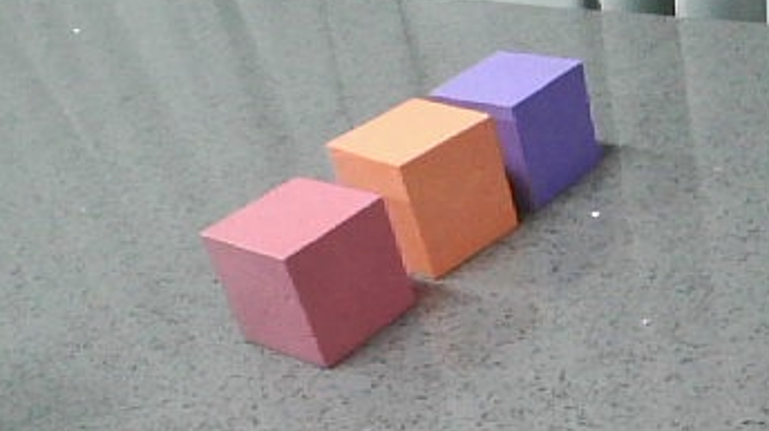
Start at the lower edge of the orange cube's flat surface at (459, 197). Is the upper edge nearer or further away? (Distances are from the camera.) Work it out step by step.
Normal (right, down, forward): [0.58, 0.18, -0.80]
Result: Nearer

